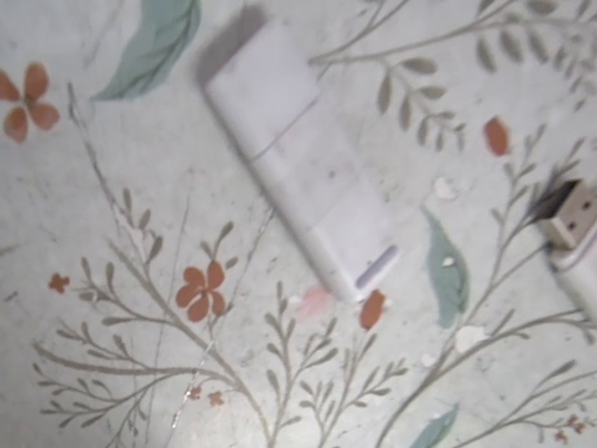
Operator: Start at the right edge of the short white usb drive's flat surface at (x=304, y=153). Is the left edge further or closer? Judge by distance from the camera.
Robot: Closer.
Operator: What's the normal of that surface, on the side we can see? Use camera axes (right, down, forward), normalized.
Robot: (0.49, -0.07, -0.87)
